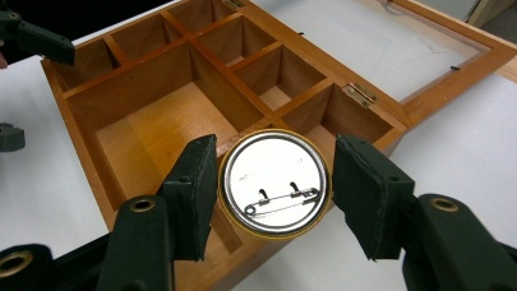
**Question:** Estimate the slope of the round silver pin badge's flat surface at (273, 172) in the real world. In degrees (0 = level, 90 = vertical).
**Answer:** 11°

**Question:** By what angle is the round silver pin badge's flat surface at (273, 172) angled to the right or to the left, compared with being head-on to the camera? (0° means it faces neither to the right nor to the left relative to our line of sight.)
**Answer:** to the right by 3°

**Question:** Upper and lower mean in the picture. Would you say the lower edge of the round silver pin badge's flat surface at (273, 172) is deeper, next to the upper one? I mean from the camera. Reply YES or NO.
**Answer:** NO

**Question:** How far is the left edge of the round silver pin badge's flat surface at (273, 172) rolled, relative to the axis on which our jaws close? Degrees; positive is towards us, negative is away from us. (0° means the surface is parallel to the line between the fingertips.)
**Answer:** -2

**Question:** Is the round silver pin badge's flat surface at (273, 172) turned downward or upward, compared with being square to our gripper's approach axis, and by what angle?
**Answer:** upward by 40°

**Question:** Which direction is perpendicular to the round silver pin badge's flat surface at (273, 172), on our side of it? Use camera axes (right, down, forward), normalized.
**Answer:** (0.00, -0.37, -0.93)

